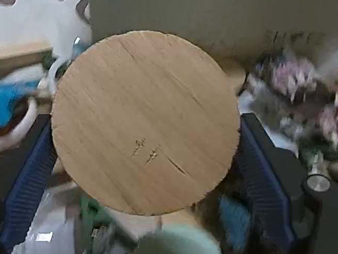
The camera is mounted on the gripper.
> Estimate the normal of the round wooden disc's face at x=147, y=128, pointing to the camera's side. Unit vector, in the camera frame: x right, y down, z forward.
[0.12, -0.14, -0.98]
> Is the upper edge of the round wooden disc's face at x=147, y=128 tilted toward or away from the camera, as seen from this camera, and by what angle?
Away by 8 degrees
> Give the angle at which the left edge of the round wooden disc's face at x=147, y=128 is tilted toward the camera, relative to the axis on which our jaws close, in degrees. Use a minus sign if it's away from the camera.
1
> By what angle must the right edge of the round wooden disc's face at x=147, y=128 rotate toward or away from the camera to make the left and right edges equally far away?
Turn it toward the camera by 3 degrees
